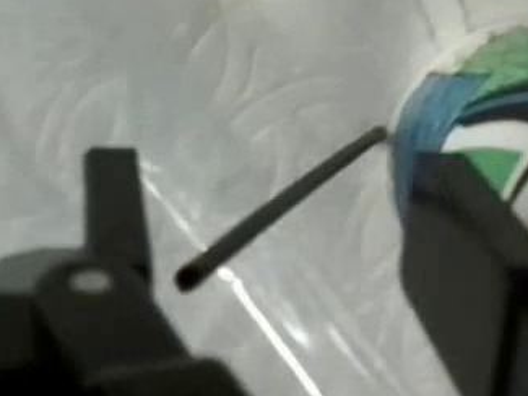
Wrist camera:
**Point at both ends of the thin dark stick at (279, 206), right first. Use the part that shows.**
(383, 126) and (176, 285)

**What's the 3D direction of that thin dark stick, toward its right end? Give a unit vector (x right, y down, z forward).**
(0.79, -0.62, 0.05)

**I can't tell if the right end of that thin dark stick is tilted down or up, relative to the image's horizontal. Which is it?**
up

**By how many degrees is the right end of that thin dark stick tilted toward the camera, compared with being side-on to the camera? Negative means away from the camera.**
-3

